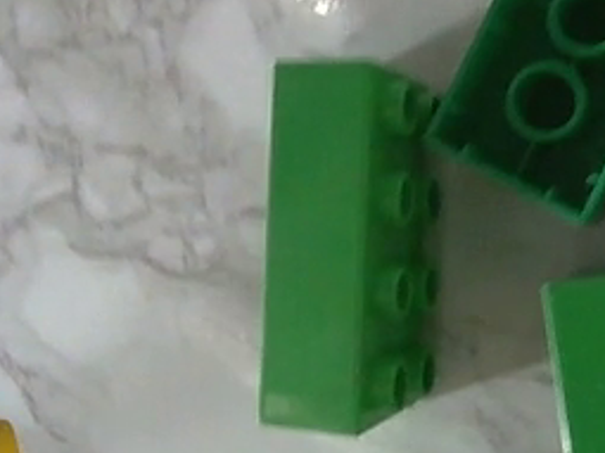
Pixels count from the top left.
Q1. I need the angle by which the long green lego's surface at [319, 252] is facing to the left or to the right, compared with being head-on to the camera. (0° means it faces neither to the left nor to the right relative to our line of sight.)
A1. 24 deg left

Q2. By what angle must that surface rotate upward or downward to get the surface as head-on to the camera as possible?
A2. turn it 2 deg up

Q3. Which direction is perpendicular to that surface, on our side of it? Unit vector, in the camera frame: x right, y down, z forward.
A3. [-0.43, 0.00, -0.90]

